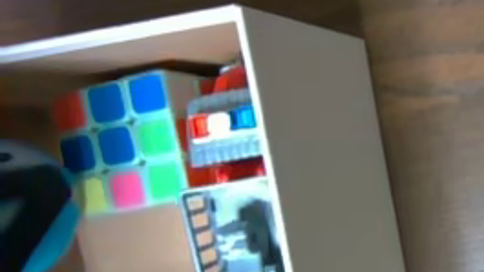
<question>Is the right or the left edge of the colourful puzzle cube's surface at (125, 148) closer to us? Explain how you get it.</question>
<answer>Normal (right, down, forward): [-0.56, 0.06, -0.83]
Result: Right.</answer>
